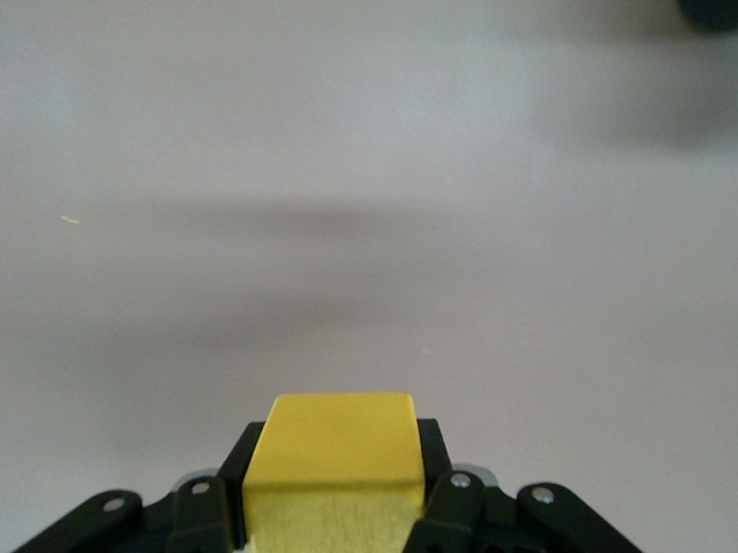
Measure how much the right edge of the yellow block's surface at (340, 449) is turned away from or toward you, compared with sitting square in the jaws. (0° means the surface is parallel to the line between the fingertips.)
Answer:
Toward by 2°
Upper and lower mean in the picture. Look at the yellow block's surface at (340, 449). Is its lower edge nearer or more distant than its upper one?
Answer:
Nearer
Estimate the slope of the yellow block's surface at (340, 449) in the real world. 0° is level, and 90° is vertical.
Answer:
86°
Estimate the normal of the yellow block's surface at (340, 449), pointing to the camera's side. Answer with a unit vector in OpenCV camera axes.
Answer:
x=-0.05, y=-0.94, z=-0.32
